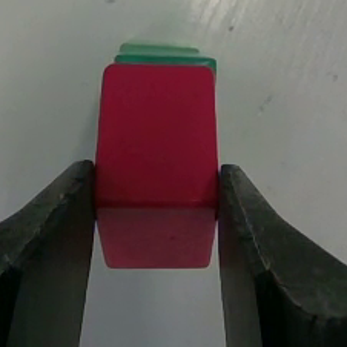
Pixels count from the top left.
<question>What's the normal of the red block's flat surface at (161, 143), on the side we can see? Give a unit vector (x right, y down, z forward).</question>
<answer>[0.03, -0.44, -0.90]</answer>
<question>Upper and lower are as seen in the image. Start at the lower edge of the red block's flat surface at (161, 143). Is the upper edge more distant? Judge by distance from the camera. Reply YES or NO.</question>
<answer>YES</answer>
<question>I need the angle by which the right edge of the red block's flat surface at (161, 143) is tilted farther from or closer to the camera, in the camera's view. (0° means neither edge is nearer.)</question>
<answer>farther by 1 deg</answer>
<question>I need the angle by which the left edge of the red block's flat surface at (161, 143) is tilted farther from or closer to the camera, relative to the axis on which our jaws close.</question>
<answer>closer by 2 deg</answer>
